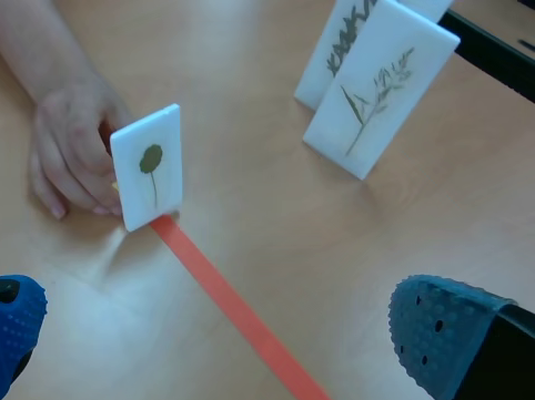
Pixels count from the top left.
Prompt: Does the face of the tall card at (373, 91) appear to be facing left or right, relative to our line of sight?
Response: Left

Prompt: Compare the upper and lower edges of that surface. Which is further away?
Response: Lower

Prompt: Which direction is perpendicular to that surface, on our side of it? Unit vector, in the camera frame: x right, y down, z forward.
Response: (-0.53, 0.43, -0.73)

